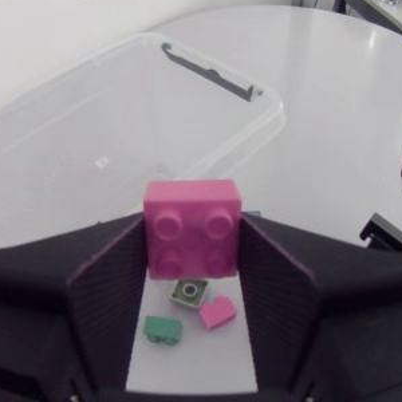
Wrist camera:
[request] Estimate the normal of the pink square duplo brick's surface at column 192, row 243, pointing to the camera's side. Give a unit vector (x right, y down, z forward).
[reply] [0.05, 0.31, -0.95]
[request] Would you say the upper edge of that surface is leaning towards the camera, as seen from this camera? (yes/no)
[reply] Yes
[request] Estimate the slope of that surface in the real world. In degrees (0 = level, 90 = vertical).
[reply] 51°
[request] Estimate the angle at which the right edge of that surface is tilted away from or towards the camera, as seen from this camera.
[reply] Away from the camera by 1°
